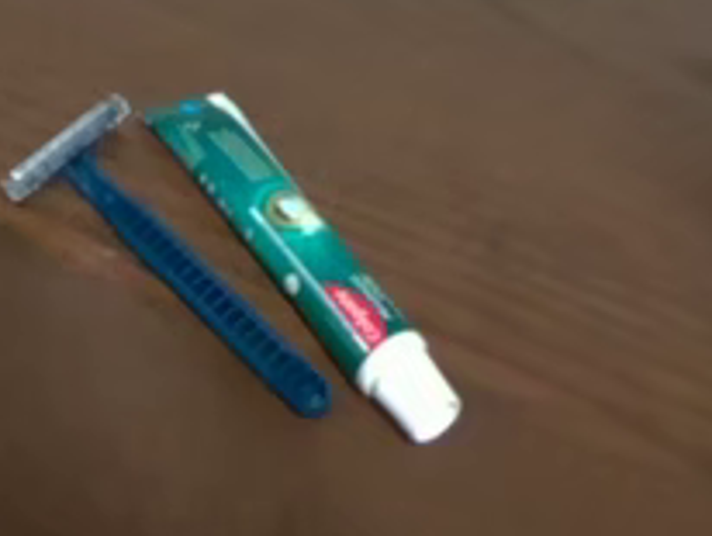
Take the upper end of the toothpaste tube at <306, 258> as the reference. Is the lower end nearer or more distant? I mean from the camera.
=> Nearer
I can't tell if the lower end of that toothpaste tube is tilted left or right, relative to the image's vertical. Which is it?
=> Right
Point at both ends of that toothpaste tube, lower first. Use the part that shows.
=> <443, 431> and <175, 92>
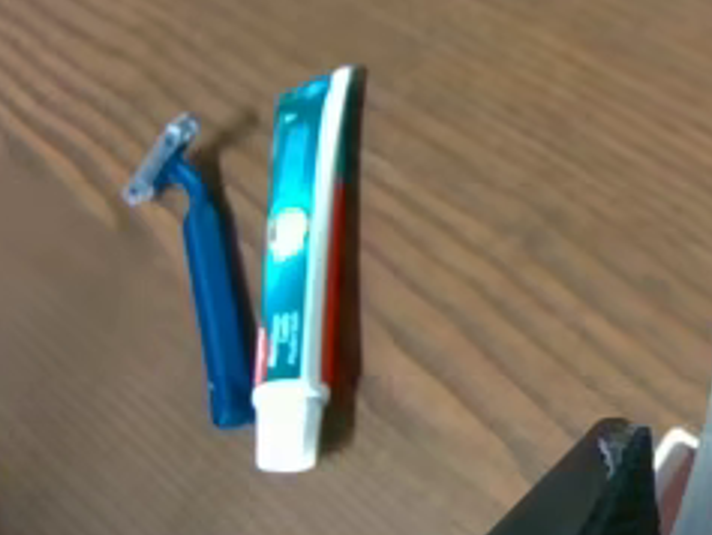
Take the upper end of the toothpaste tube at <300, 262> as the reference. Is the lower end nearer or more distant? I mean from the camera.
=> Nearer
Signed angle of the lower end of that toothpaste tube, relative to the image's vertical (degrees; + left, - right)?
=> 4
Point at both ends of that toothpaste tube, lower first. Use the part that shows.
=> <285, 471> and <316, 64>
